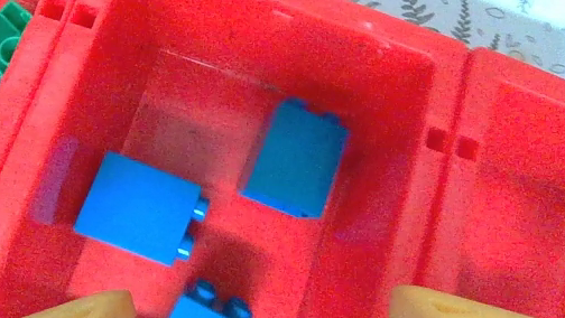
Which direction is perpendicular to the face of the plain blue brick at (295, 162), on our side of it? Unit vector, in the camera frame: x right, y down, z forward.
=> x=0.18, y=-0.18, z=-0.97
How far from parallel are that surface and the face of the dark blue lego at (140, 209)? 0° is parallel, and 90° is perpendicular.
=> 3°
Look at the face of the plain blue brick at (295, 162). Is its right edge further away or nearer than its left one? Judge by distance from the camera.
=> further away
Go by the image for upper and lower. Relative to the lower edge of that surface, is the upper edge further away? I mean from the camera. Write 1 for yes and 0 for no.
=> 1
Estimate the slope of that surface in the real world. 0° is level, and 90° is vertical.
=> 2°
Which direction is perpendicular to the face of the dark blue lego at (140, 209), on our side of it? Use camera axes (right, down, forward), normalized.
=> x=0.17, y=-0.12, z=-0.98
